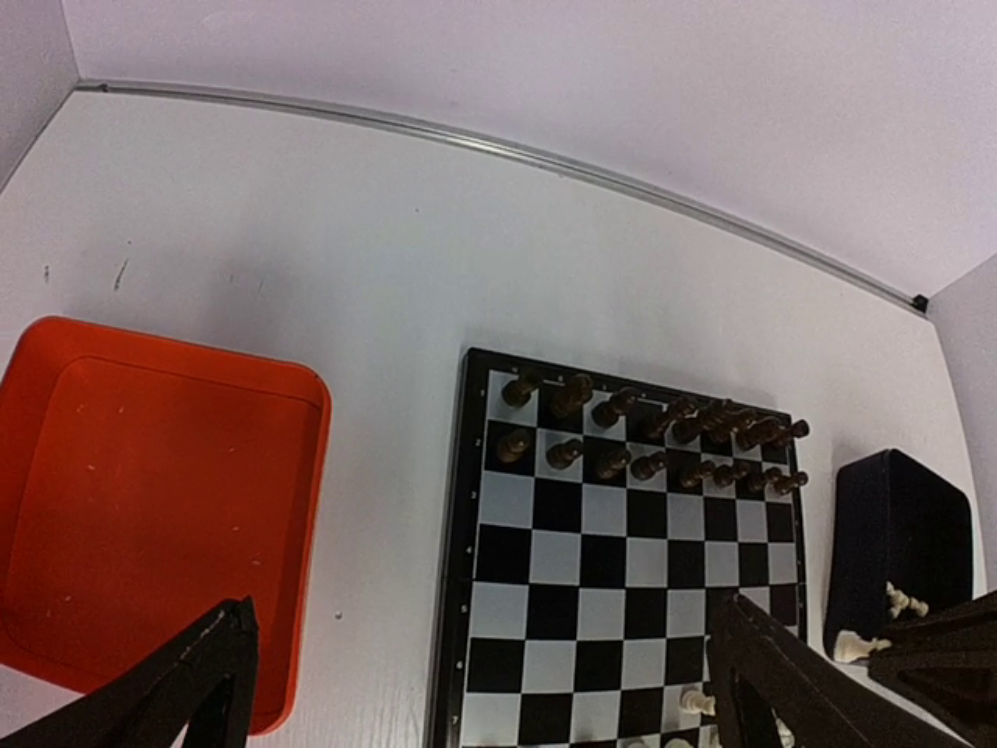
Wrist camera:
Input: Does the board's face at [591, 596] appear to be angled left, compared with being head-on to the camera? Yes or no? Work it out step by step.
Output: Normal (right, down, forward): x=0.30, y=-0.40, z=-0.87
Result: No.
